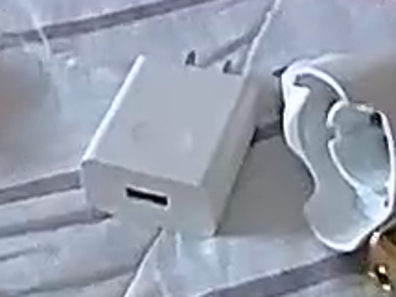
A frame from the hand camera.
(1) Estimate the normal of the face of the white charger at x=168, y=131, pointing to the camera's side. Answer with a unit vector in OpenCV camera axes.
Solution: (-0.04, -0.69, -0.72)
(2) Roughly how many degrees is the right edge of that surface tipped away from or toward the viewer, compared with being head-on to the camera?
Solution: 4 degrees toward the viewer
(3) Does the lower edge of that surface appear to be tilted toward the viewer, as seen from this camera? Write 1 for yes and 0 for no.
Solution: 1
